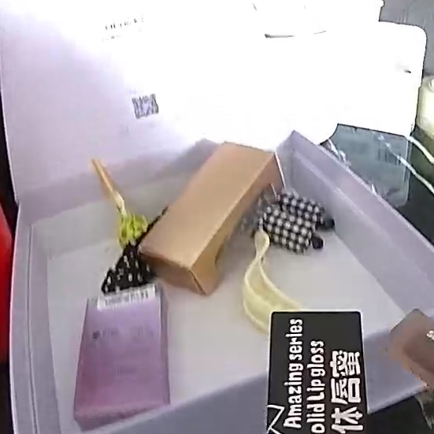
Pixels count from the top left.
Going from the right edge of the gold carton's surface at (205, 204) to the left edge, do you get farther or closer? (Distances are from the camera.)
Farther
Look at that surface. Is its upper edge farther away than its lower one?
Yes
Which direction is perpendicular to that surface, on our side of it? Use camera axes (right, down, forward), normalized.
(-0.29, -0.61, -0.74)
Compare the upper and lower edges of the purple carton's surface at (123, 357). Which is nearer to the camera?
The lower edge
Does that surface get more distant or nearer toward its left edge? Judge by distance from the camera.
More distant
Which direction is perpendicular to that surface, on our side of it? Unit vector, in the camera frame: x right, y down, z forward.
(-0.11, -0.82, -0.56)
